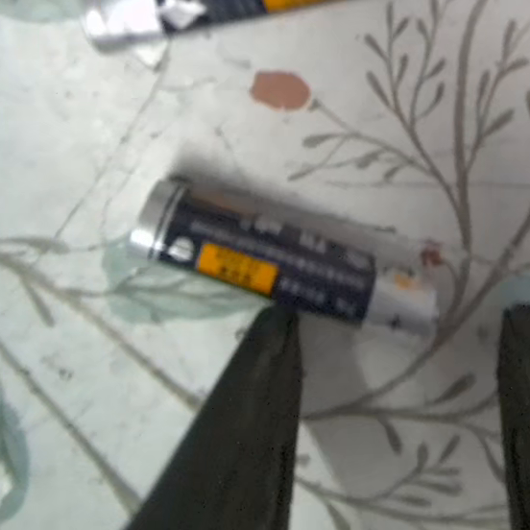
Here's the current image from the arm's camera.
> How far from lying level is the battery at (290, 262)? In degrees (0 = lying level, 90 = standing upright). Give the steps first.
Ends: right (436, 320); left (143, 205)
Axis, left to right (right, down, forward): x=0.93, y=0.35, z=0.04
Up: x=-0.15, y=0.52, z=-0.84
Result: 1 deg
